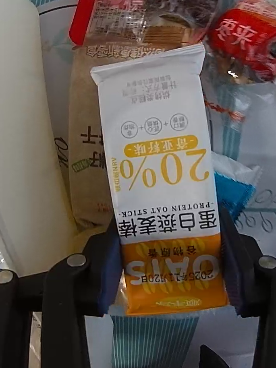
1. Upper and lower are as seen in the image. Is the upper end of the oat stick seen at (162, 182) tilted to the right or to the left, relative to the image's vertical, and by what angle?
7 degrees to the left
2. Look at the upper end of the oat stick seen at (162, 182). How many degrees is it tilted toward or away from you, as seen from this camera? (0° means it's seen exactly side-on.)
5 degrees toward me
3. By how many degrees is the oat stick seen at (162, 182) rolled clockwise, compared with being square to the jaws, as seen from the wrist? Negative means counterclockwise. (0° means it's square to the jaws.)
-8
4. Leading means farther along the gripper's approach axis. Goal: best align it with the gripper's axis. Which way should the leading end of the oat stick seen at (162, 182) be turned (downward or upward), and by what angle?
turn it 71 degrees downward
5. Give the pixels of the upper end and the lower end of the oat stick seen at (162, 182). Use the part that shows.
(147, 49) and (179, 313)
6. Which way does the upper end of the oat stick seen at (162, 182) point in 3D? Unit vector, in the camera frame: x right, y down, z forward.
x=-0.12, y=-0.99, z=-0.05
